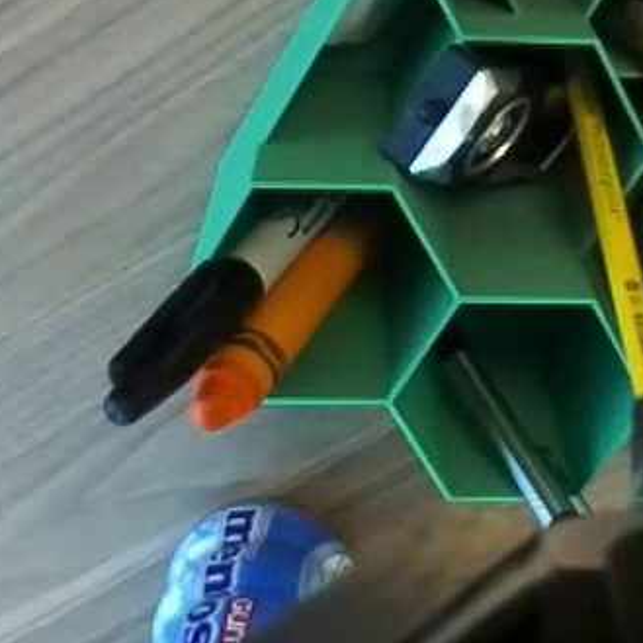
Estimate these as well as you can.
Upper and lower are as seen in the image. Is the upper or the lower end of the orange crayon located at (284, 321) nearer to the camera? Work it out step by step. Ends: lower (200, 428); upper (367, 215)
Axis, upper to lower (right, down, forward): [-0.49, 0.65, -0.58]
Result: lower
